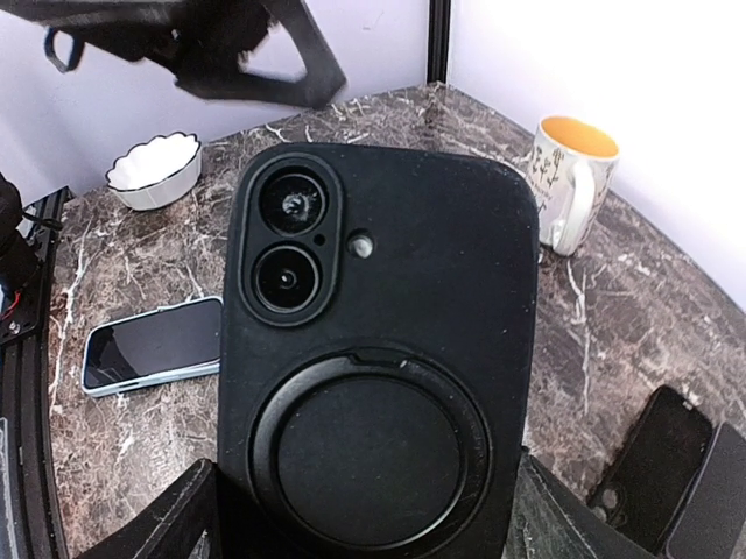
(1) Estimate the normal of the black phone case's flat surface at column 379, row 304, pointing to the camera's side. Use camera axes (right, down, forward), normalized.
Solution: (0.01, -0.13, -0.99)
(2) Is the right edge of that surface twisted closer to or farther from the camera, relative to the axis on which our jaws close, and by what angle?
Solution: 1° closer to the camera
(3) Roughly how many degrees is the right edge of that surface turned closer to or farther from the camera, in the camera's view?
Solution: 1° farther from the camera
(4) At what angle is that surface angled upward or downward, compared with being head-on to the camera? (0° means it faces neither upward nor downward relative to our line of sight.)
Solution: 4° upward
